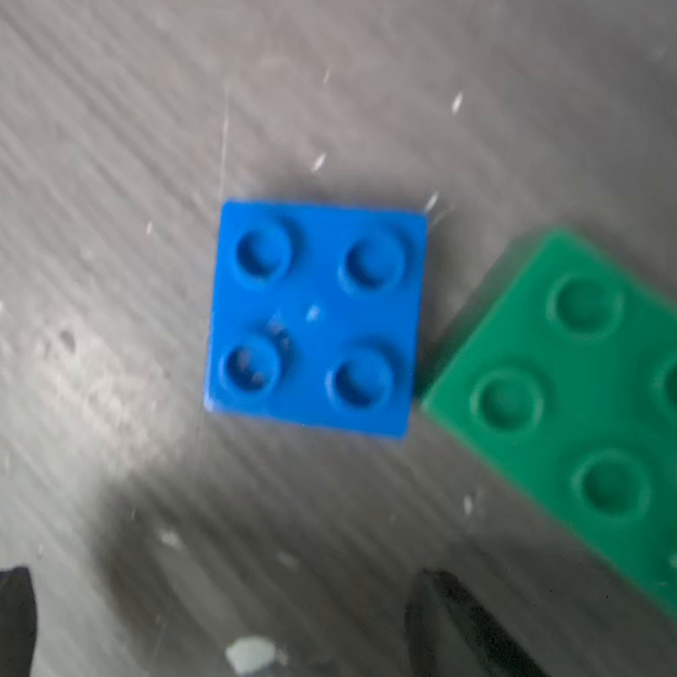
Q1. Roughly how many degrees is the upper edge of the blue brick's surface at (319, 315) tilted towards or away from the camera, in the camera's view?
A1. 3° towards.

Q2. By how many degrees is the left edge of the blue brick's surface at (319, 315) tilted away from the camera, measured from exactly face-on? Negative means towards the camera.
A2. 2

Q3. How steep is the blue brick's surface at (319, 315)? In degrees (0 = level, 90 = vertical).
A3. 2°.

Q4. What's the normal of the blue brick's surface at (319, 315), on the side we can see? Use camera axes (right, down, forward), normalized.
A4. x=0.00, y=0.08, z=-1.00

